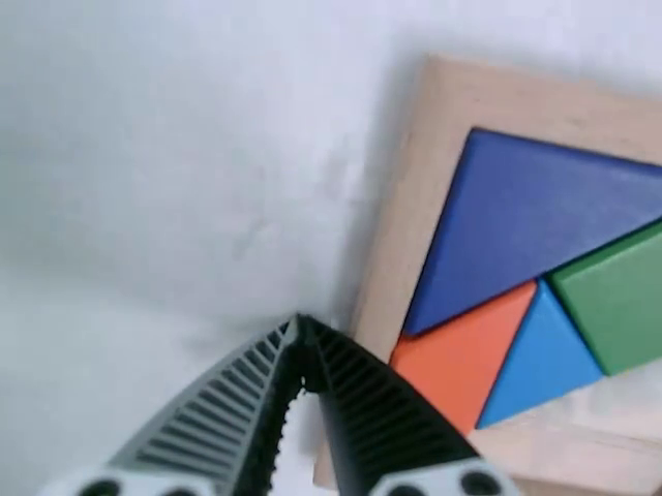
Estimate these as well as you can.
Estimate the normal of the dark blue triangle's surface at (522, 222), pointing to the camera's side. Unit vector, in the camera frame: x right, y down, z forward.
[-0.03, 0.51, -0.86]

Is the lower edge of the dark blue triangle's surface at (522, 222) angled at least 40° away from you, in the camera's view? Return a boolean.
false

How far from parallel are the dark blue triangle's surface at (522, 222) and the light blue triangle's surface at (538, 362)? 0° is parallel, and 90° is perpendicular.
1°

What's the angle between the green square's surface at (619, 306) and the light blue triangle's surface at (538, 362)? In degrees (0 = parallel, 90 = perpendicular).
0°

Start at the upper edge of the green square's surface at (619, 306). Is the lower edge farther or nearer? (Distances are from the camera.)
farther

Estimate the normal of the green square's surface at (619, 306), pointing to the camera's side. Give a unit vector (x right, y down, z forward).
[-0.05, 0.52, -0.86]

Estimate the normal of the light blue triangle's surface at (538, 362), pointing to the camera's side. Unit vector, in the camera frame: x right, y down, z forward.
[-0.05, 0.51, -0.86]

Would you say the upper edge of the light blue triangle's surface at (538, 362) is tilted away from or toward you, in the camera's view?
toward me

